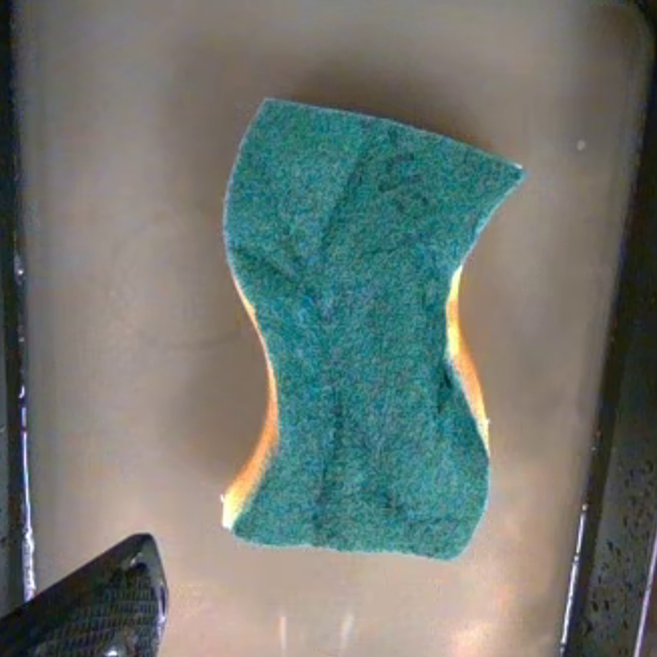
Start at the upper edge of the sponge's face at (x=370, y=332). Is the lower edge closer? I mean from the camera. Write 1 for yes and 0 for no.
0
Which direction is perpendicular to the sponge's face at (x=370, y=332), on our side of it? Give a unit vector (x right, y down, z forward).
(-0.04, 0.17, -0.98)
